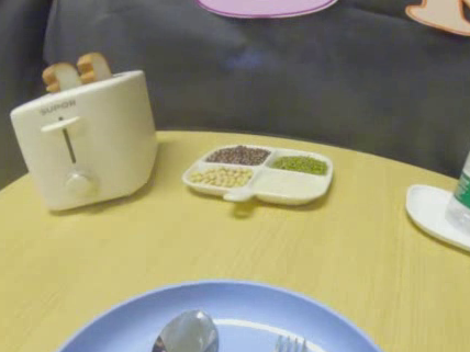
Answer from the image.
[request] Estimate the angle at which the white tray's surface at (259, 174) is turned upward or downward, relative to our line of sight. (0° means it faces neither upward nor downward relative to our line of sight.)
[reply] up by 64°
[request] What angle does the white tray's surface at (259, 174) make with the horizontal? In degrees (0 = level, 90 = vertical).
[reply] 1°
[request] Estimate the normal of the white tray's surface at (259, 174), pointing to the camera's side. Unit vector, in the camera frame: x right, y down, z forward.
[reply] (-0.01, -0.90, -0.43)
